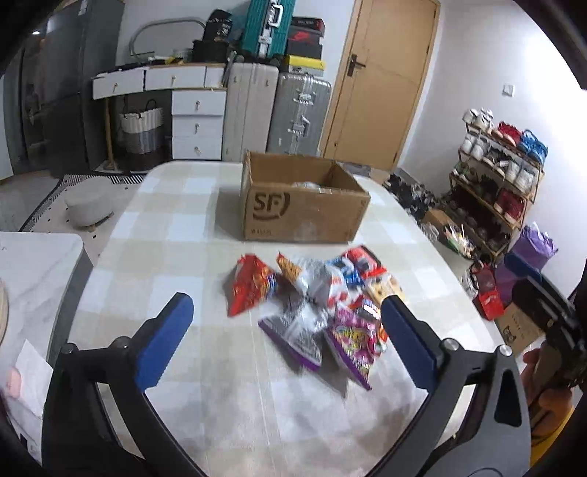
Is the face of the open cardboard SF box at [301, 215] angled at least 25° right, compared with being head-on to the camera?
No
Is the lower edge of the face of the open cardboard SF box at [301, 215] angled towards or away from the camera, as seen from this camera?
Away
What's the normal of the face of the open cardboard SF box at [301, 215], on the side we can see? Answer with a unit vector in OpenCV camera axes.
x=0.17, y=0.60, z=-0.78
